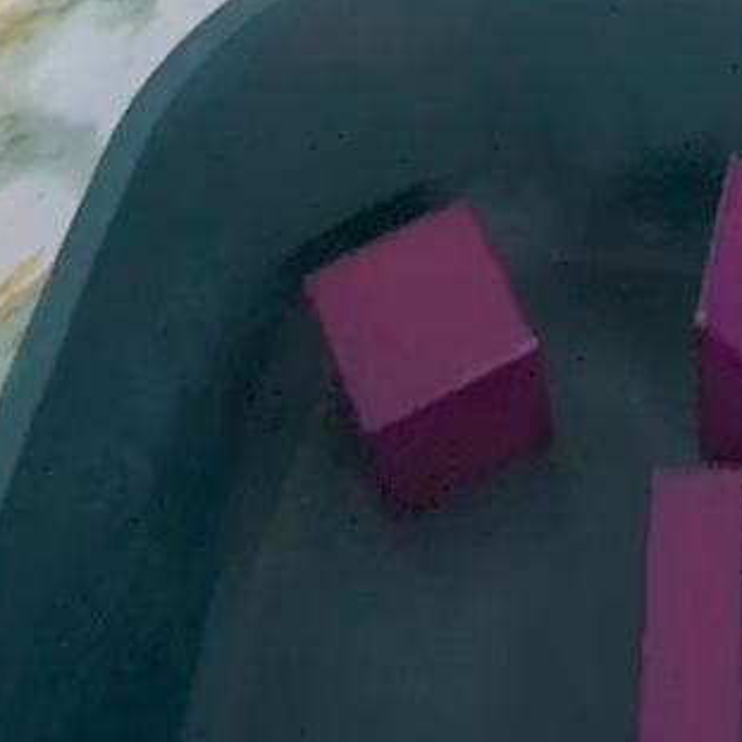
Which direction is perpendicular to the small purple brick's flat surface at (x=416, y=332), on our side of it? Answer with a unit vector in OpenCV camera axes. [-0.19, -0.42, -0.89]
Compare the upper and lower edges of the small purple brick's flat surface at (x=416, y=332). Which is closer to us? Lower.
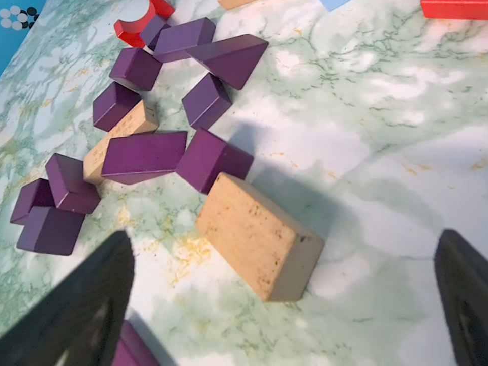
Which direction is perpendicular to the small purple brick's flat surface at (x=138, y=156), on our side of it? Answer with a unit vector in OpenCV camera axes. [-0.24, -0.32, -0.92]
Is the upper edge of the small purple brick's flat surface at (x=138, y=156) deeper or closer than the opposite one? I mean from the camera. Deeper.
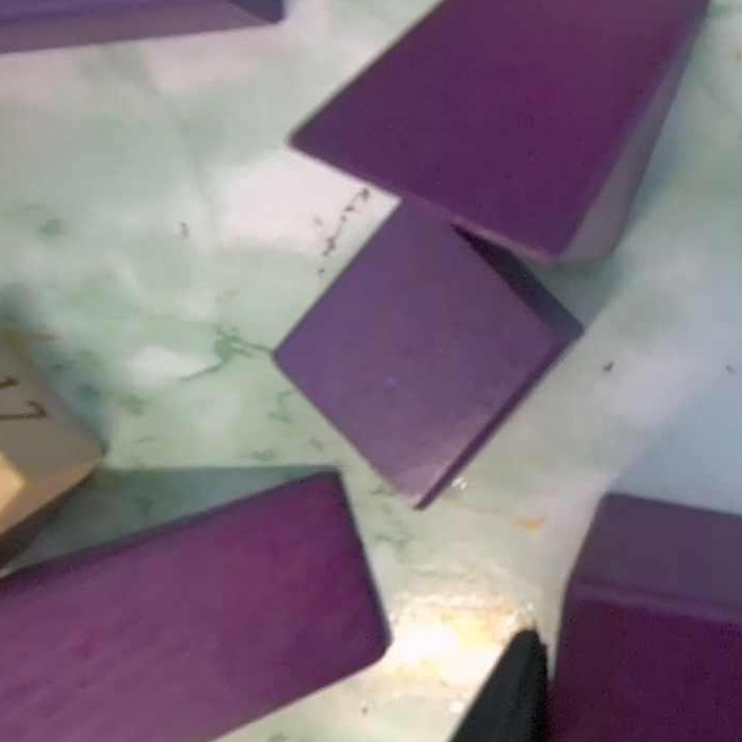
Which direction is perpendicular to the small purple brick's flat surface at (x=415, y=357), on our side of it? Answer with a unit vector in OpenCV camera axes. [-0.38, 0.17, -0.91]
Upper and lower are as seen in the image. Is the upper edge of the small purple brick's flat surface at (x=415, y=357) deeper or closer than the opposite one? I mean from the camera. Closer.
